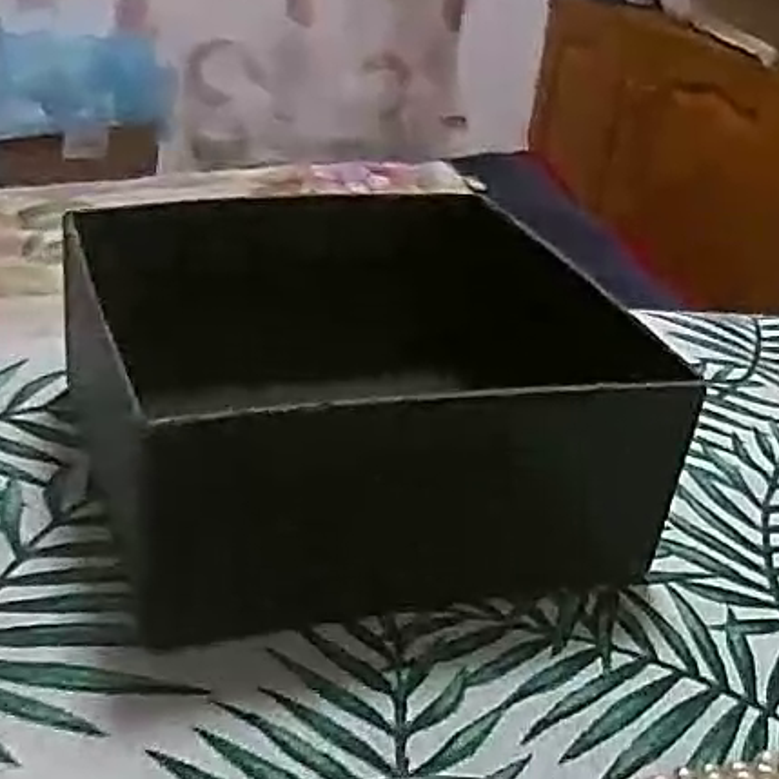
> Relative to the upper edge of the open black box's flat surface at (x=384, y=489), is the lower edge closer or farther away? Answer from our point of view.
Farther away
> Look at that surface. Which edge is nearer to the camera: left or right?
Left
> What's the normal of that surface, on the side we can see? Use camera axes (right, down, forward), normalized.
x=0.35, y=0.48, z=-0.81
